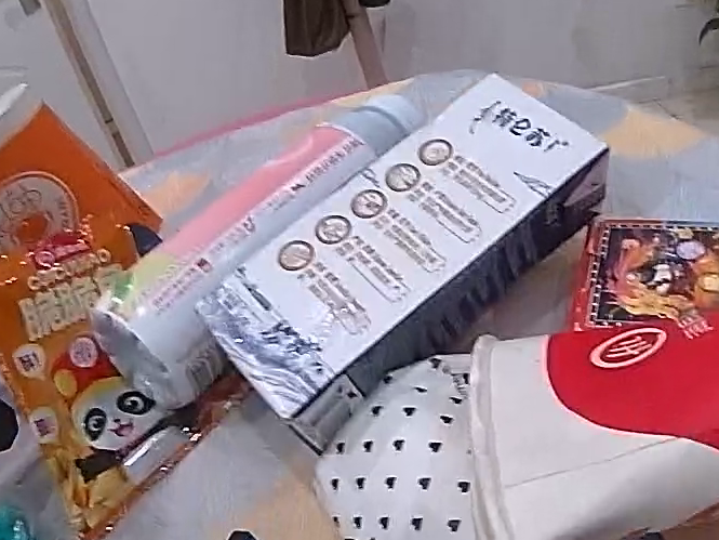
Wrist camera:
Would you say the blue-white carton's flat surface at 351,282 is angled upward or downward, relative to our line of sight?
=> up
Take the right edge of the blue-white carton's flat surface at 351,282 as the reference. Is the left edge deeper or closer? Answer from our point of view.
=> deeper
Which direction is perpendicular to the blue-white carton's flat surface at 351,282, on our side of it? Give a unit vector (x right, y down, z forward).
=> (-0.22, -0.56, -0.80)
